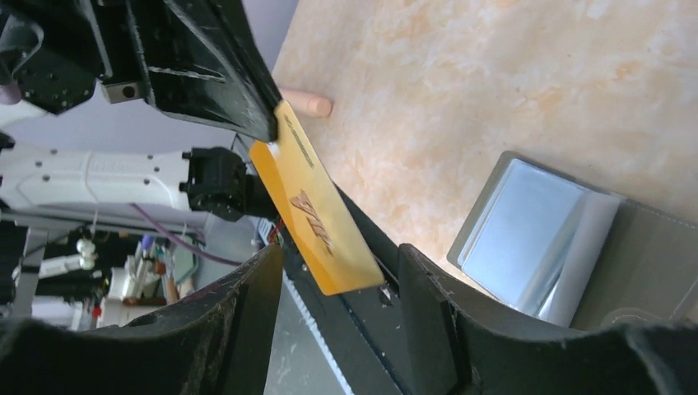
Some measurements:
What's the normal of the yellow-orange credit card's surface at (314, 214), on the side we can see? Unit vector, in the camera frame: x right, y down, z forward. [-0.70, 0.33, -0.64]
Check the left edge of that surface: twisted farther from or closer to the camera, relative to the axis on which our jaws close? farther
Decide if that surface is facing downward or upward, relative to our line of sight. down
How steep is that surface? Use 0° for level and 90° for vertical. 30°
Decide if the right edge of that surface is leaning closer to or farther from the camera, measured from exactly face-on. closer
